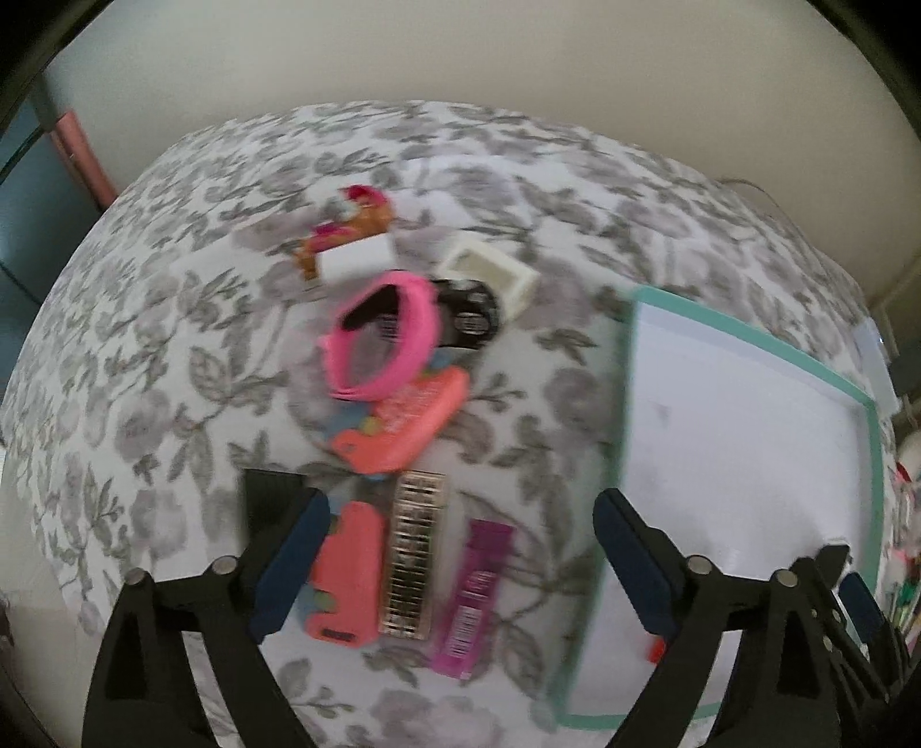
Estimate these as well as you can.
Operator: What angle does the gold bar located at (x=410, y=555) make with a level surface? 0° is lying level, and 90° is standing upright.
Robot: 0 deg
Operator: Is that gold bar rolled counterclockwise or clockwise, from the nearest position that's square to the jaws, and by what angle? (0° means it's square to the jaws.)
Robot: clockwise by 8 deg
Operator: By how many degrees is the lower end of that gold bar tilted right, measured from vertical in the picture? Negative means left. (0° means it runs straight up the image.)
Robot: -7
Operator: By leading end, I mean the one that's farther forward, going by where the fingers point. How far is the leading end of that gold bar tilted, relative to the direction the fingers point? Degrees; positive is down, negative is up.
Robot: -53
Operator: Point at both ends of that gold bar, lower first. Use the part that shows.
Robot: (x=401, y=639) and (x=421, y=470)
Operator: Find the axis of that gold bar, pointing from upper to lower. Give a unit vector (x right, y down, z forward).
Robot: (-0.10, 0.90, -0.42)
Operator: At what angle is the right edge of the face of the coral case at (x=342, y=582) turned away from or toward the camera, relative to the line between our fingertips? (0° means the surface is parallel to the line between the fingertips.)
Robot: toward by 6 deg
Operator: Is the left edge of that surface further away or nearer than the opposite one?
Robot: further away
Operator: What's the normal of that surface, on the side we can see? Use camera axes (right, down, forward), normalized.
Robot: (-0.09, -0.45, -0.89)
